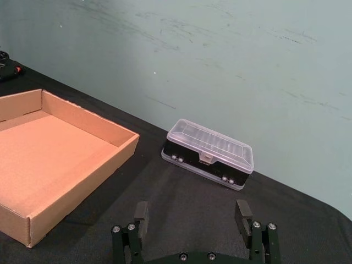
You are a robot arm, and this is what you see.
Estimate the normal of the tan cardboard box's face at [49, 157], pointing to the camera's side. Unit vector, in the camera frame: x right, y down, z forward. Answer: [0.31, -0.84, -0.45]
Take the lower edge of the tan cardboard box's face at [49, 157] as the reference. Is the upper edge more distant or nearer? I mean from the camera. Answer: More distant
